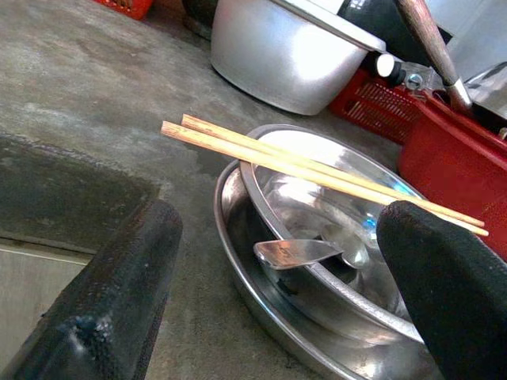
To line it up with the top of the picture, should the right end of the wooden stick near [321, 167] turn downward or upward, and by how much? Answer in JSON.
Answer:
{"turn": "up", "degrees": 19}
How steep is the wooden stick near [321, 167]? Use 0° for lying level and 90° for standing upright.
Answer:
3°
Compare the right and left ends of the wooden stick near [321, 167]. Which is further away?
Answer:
right
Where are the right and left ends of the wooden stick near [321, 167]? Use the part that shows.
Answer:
[484, 225] and [182, 119]
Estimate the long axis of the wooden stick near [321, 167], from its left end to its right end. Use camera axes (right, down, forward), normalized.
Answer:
x=0.92, y=0.28, z=0.27
